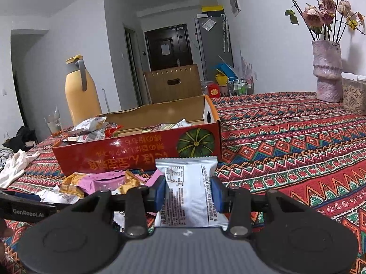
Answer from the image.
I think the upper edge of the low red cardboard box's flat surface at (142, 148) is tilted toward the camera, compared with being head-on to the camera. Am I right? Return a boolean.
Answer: True
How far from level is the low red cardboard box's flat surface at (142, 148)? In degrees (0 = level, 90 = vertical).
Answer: 86 degrees
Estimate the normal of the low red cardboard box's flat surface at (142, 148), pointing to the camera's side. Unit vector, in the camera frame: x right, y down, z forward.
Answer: (-0.03, 0.45, -0.89)
